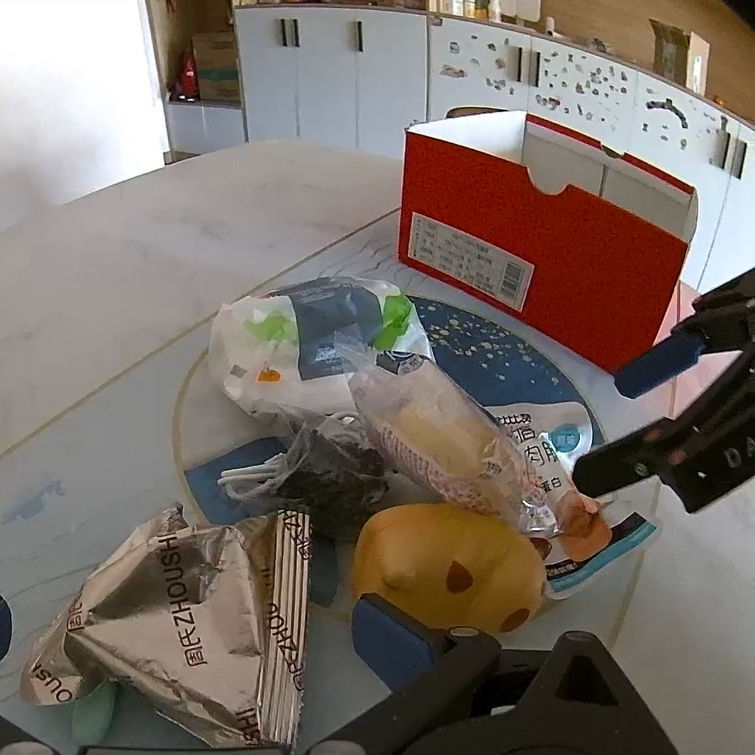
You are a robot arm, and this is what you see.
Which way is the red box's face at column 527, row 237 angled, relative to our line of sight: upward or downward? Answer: down
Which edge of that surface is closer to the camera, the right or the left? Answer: right
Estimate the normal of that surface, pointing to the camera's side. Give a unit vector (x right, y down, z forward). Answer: [-0.57, 0.44, -0.69]
